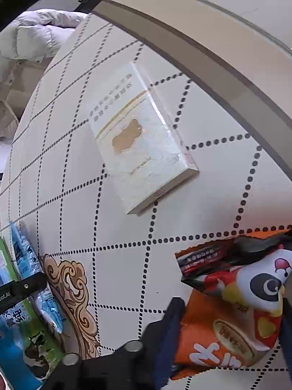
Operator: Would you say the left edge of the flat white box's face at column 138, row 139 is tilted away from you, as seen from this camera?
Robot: Yes.
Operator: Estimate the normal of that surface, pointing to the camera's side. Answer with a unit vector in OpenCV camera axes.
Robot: [-0.60, -0.02, -0.80]
